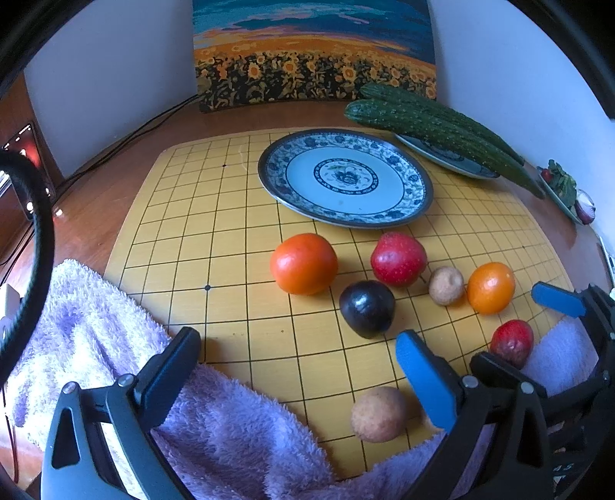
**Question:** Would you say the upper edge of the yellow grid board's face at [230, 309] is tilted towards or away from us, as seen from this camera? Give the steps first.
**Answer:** Normal (right, down, forward): [0.04, -0.62, -0.78]
Result: Away from us.

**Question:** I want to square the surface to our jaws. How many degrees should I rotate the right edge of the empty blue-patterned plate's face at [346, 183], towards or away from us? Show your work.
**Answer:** Normal (right, down, forward): [0.04, -0.62, -0.79]
Line between the fingertips: [1.00, 0.01, 0.05]
Result: 0 degrees.

